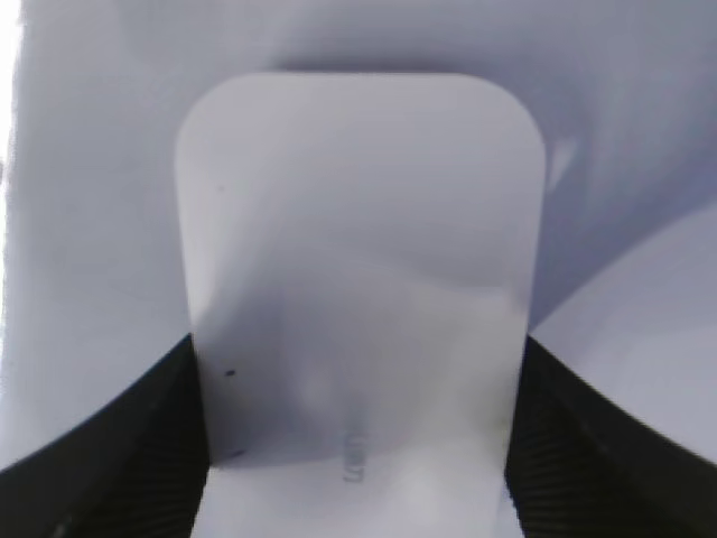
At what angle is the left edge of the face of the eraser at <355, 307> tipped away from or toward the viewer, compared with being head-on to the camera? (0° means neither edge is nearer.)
2 degrees away from the viewer
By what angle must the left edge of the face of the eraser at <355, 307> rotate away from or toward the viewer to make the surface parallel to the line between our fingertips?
turn it 2 degrees toward the viewer
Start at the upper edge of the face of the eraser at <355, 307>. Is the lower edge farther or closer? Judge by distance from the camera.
farther
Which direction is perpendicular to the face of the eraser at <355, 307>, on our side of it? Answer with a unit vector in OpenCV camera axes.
x=-0.02, y=0.38, z=-0.92
